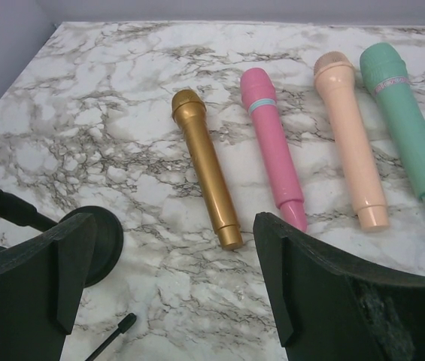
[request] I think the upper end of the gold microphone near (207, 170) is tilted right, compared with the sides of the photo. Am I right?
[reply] No.
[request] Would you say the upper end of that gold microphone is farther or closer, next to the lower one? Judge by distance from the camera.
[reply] Farther.
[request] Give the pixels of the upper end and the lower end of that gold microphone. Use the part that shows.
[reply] (182, 90) and (232, 249)
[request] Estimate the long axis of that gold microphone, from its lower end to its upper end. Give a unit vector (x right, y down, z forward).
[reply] [-0.27, -0.85, 0.45]
